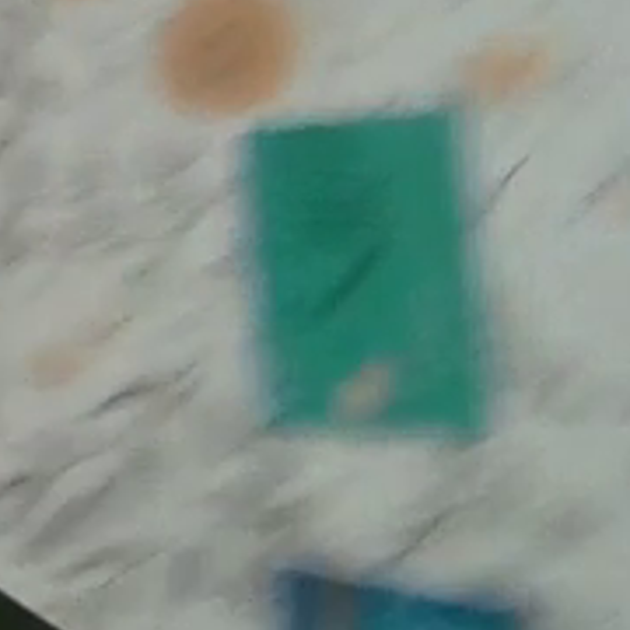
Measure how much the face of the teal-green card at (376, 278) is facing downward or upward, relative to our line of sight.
upward by 8 degrees
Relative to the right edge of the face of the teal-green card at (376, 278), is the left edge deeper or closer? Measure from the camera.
deeper
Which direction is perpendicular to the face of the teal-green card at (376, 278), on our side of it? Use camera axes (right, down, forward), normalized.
x=-0.35, y=-0.11, z=-0.93
